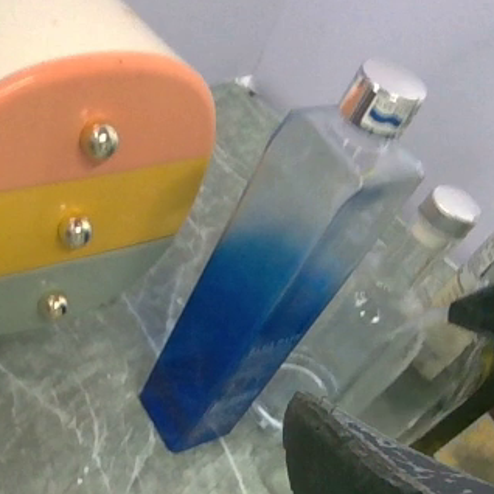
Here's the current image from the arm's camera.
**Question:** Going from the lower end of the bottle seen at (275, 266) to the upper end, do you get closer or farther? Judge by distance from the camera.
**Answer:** closer

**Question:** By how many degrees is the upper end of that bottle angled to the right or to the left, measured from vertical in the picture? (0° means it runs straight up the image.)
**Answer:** right by 32°

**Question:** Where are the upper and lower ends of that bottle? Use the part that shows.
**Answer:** (399, 67) and (163, 444)

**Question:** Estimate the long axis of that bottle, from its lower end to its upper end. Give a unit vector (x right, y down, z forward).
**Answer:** (0.39, -0.70, -0.59)

